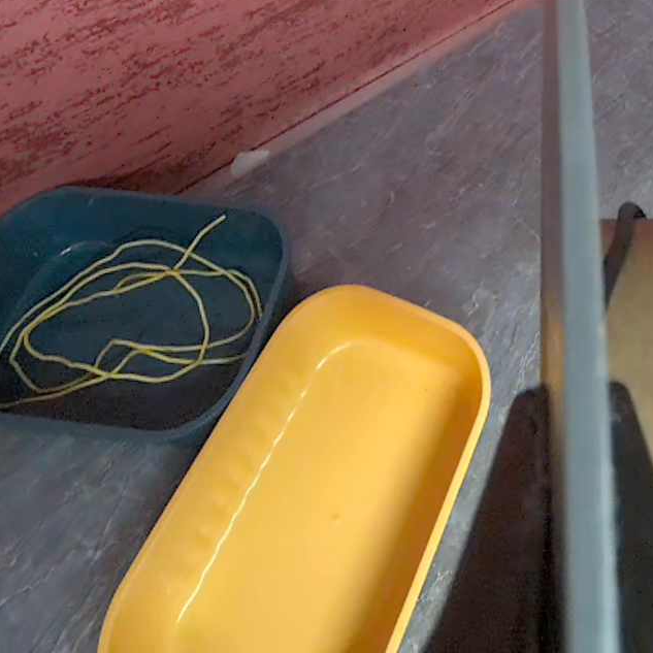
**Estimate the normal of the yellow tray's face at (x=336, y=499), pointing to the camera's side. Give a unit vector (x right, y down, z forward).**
x=-0.24, y=-0.38, z=-0.89

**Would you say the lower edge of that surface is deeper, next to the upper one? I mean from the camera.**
No.

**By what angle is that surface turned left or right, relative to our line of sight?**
Left by 13°.

